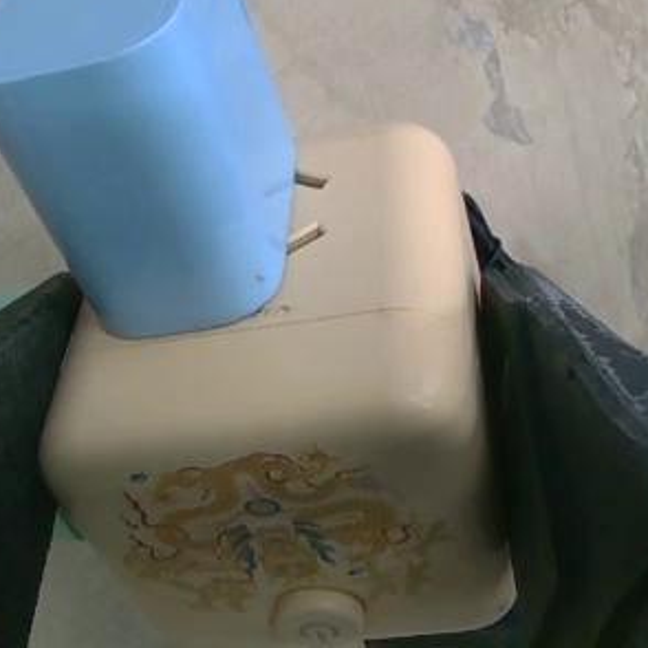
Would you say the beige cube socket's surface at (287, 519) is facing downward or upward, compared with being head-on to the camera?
down
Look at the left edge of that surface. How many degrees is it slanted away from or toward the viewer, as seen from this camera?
6 deg away
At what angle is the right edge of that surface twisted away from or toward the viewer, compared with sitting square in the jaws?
1 deg toward
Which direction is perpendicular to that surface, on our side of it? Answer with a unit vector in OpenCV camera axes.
x=-0.03, y=0.69, z=-0.72
